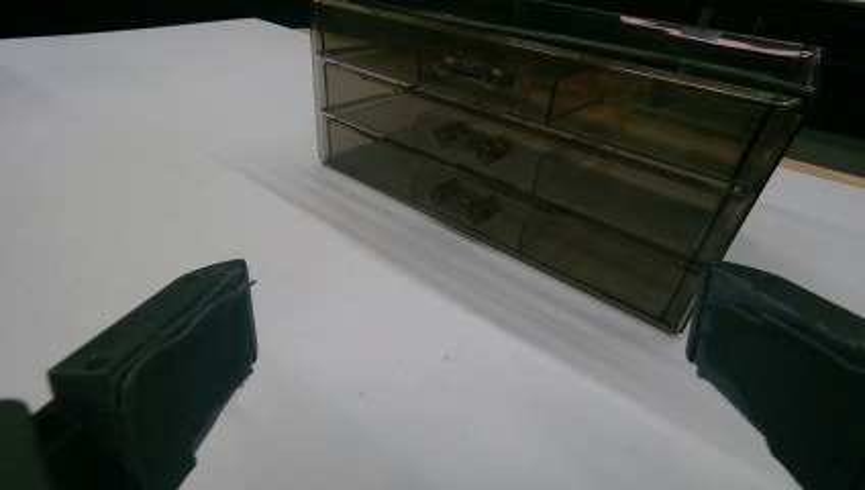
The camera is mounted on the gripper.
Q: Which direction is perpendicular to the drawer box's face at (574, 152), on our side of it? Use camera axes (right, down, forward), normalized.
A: [-0.61, 0.41, -0.68]
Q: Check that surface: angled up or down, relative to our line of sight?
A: down
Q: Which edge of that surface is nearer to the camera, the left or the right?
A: right
